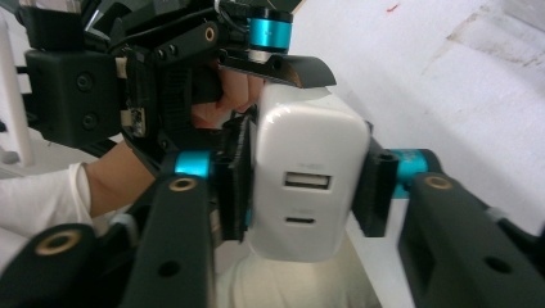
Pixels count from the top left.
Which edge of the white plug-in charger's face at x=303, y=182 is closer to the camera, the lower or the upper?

Upper.

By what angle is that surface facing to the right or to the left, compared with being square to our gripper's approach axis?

0°.

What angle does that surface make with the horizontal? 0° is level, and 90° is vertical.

73°.

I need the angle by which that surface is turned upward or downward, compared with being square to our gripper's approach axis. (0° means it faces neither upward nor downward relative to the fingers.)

Down by 6°.

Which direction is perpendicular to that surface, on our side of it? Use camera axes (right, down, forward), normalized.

x=0.00, y=0.40, z=-0.92

